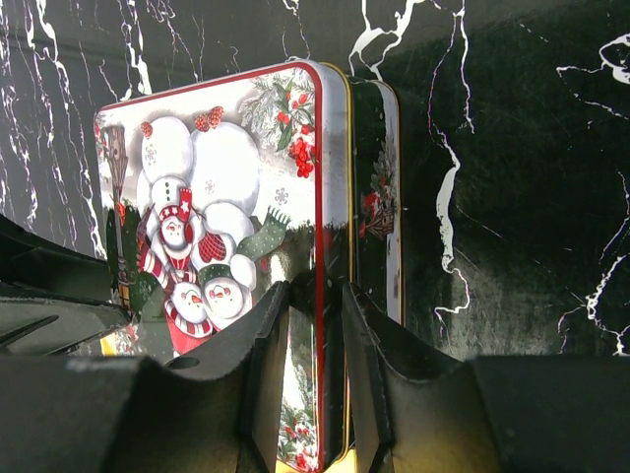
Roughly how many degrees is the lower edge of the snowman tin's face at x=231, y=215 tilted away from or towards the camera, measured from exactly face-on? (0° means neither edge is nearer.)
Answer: 8 deg away
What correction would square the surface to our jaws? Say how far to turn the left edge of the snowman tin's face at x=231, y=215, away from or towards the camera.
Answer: turn it 36 deg towards the camera
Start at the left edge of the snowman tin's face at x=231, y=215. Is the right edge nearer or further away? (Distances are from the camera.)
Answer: nearer
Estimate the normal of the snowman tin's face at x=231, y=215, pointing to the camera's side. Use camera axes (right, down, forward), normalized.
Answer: x=-0.60, y=0.13, z=-0.79
